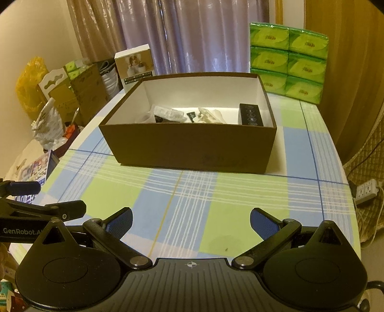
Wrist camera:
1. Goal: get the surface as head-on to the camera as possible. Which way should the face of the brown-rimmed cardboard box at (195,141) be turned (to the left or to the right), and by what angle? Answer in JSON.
{"turn": "right", "degrees": 13}
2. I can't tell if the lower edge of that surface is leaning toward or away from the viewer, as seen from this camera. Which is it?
Away
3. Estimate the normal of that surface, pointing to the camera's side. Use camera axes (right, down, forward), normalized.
(-0.18, 0.72, -0.67)
